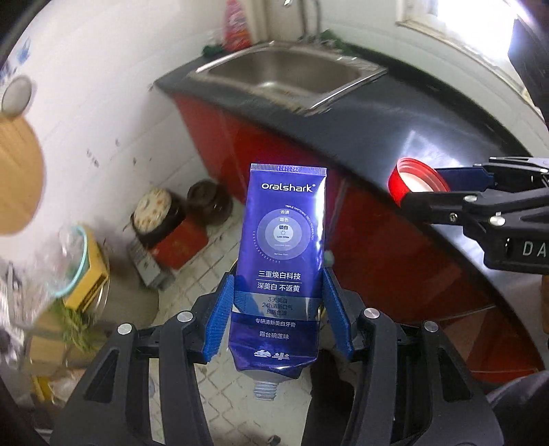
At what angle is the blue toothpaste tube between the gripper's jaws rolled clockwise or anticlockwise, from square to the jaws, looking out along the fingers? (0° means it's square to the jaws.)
clockwise by 7 degrees
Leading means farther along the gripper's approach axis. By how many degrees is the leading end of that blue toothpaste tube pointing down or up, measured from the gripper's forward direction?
up by 53 degrees
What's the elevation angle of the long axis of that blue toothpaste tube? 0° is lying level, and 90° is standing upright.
5 degrees
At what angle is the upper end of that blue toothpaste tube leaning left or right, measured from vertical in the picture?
right by 6 degrees
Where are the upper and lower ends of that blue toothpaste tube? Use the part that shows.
<289, 164> and <266, 399>
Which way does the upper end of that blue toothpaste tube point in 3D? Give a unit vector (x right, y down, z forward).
(0.10, -0.92, 0.37)
